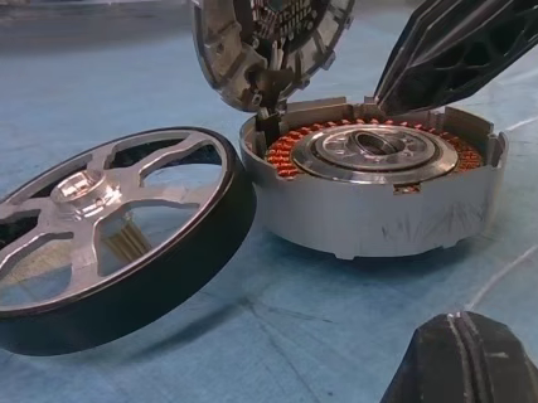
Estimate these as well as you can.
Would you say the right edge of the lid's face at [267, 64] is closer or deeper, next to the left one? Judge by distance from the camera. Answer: Deeper.
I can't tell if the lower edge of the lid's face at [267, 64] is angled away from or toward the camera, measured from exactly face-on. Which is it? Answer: Away from the camera.
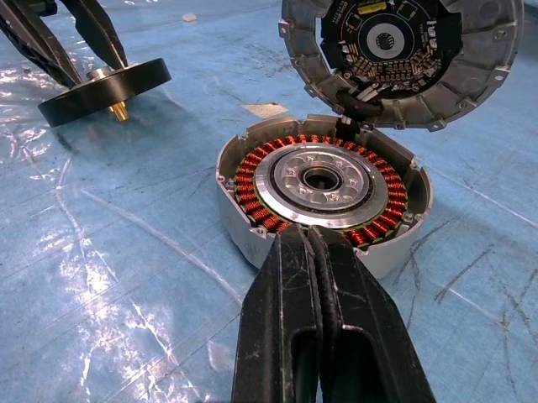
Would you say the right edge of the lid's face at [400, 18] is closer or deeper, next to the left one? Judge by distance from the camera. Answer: Closer.
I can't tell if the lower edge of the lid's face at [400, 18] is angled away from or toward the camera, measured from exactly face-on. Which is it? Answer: Away from the camera.
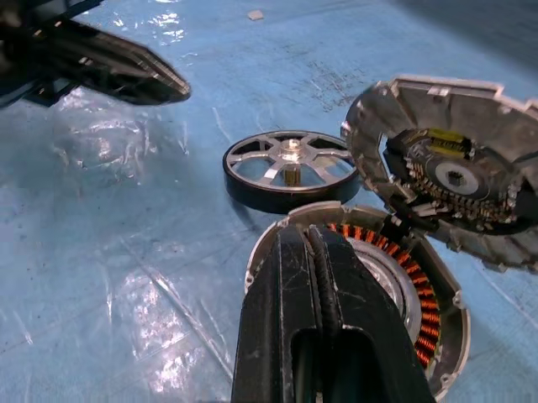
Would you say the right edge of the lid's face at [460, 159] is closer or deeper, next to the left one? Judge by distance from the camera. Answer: Closer.
